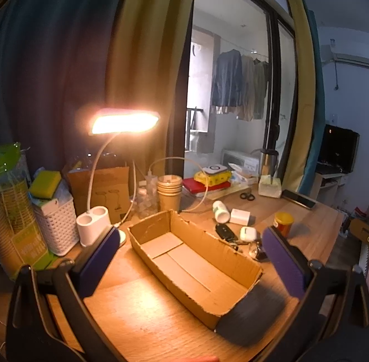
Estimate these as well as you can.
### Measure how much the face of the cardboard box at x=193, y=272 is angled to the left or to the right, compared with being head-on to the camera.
right by 4 degrees

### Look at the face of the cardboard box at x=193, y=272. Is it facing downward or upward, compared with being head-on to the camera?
up

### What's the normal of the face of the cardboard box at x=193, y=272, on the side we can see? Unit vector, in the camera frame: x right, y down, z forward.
(0.03, -0.92, -0.39)

